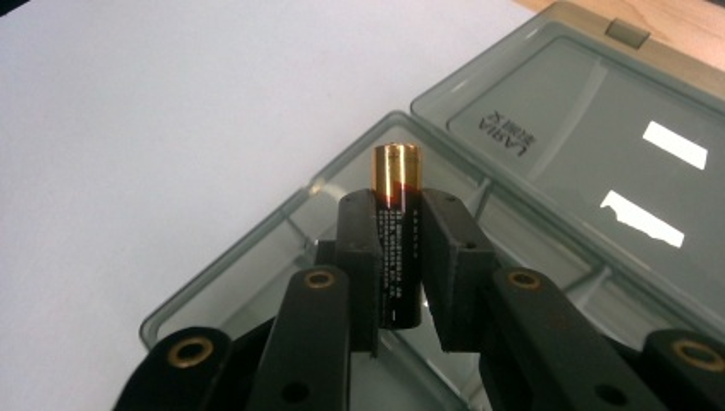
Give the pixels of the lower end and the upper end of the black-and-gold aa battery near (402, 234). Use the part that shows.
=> (403, 328) and (400, 144)
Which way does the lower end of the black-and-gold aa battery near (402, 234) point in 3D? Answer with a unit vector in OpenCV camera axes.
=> x=0.00, y=0.99, z=-0.12
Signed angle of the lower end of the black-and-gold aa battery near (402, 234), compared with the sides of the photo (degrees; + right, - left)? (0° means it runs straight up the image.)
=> 1
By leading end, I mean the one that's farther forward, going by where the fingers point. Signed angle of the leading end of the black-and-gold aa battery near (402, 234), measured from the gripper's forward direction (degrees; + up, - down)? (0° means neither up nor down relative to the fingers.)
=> 65
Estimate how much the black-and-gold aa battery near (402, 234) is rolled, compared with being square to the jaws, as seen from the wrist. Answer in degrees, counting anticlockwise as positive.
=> 0
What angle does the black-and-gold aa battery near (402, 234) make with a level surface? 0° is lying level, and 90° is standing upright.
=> 19 degrees
